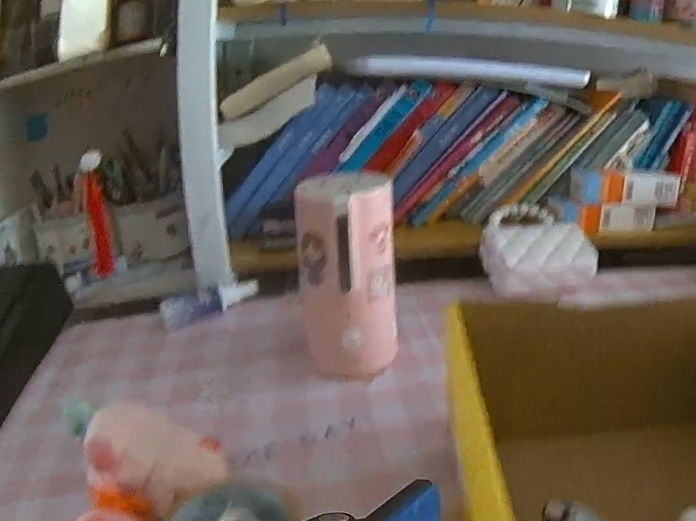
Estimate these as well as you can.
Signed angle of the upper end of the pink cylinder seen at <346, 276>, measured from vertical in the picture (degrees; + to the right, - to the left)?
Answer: -4
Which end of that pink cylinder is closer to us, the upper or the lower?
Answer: the upper end
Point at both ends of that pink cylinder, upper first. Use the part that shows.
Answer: <341, 173> and <356, 379>
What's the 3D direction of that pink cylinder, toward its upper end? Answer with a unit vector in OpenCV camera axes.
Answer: (-0.08, -0.93, -0.35)
